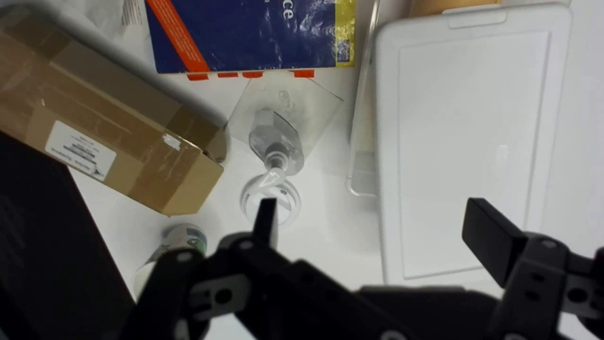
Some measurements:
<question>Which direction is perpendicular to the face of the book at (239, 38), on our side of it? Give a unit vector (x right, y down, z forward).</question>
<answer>[0.08, 0.34, -0.94]</answer>
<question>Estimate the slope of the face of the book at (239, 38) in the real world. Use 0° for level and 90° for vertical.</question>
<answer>2 degrees.</answer>
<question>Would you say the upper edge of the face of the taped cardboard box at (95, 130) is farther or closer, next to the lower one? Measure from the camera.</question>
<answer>Closer.</answer>
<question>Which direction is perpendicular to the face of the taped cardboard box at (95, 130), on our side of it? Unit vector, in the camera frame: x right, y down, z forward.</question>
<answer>[-0.01, 0.45, -0.89]</answer>
